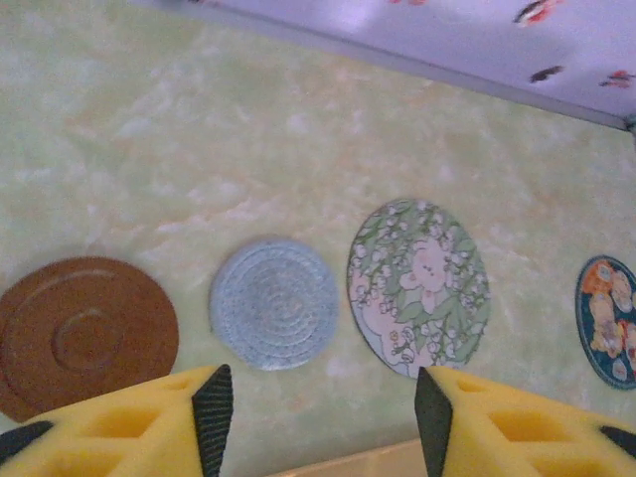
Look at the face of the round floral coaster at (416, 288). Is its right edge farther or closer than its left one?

farther

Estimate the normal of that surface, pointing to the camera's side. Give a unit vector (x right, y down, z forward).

[0.46, -0.19, -0.87]

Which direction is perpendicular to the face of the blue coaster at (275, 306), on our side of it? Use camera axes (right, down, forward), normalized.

[0.45, -0.19, -0.87]

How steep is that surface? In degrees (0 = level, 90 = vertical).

0 deg

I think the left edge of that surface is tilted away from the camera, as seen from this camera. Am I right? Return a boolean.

false

